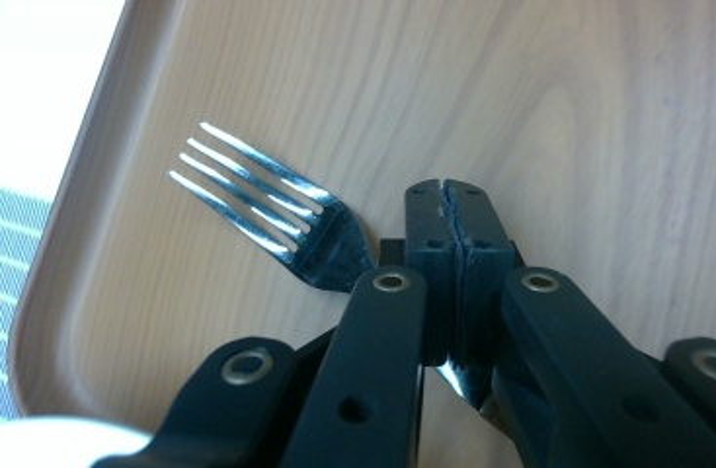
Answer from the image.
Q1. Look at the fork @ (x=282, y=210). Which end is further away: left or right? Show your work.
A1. Ends: left (x=190, y=136); right (x=365, y=276)
Axis, right to left (right, down, forward): x=-0.72, y=-0.55, z=0.42
Result: the left end

